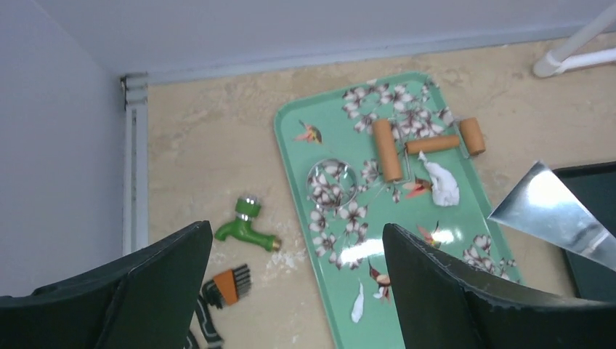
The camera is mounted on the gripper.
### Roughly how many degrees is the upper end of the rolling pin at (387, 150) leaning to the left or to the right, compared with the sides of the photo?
to the left by 14°

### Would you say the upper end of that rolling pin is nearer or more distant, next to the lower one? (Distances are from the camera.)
more distant

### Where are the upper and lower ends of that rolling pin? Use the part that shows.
(379, 119) and (394, 181)

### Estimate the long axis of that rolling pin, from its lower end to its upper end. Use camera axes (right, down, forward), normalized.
x=-0.17, y=-0.94, z=0.28

